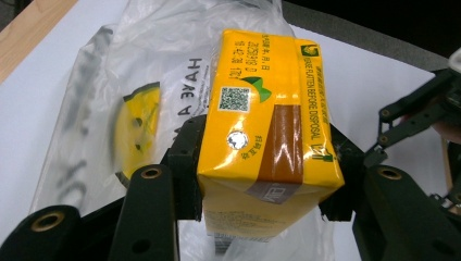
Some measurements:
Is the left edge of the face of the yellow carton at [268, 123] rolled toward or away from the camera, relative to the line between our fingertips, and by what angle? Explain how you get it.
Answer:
Normal (right, down, forward): [0.06, -0.44, -0.90]
Line between the fingertips: [1.00, 0.00, 0.00]
Result: toward the camera by 3 degrees
